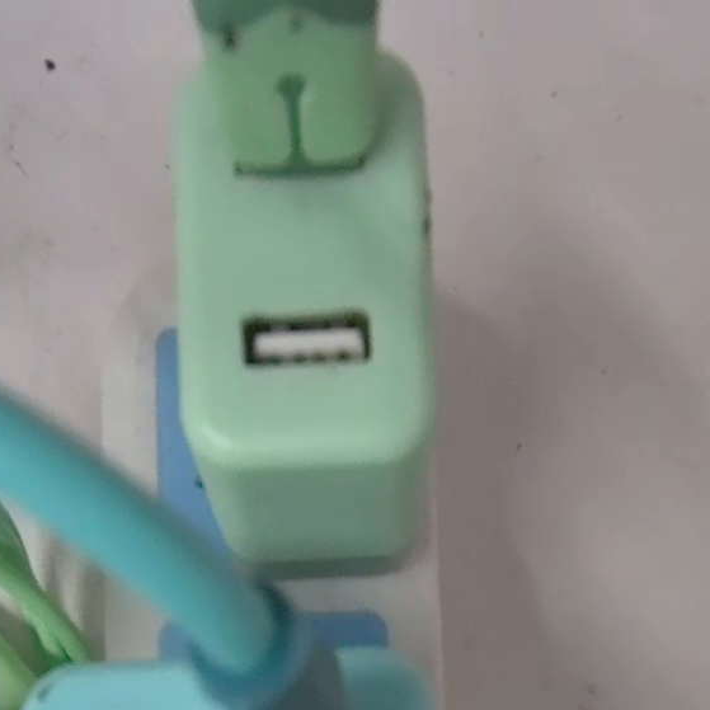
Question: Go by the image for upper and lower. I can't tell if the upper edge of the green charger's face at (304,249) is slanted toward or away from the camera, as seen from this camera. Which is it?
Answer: Away from the camera

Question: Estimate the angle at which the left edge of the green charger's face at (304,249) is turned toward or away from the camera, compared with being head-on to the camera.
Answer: 6° away from the camera

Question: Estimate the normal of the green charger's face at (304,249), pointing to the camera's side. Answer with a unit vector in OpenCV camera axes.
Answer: x=-0.04, y=-0.42, z=-0.91

